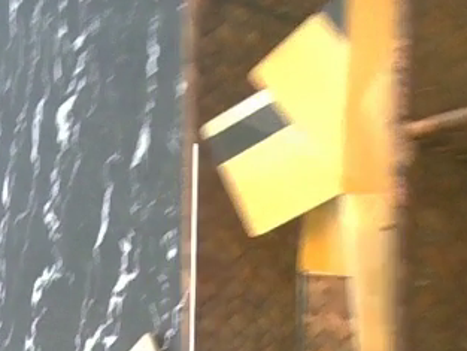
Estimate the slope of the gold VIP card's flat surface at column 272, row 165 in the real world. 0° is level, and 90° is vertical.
29 degrees

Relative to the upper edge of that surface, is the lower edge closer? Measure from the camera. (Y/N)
Y

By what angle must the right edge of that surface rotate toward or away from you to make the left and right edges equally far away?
turn it 16 degrees away from me

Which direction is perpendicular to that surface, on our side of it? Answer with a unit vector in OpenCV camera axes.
x=-0.32, y=-0.20, z=-0.92

